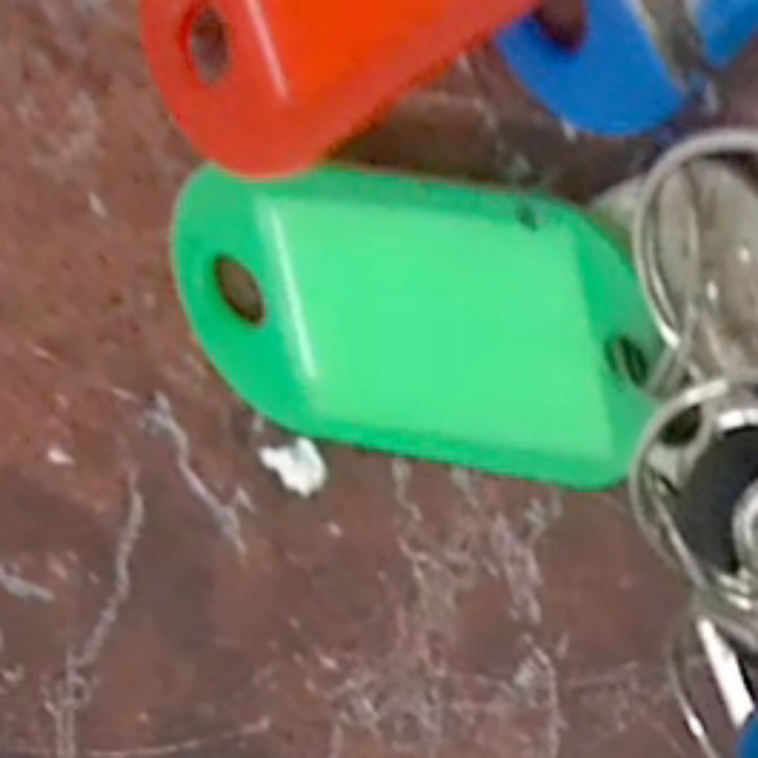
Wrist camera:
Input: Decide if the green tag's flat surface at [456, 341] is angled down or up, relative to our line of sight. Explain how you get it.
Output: Normal (right, down, forward): x=-0.50, y=0.26, z=-0.83
Result: Down.
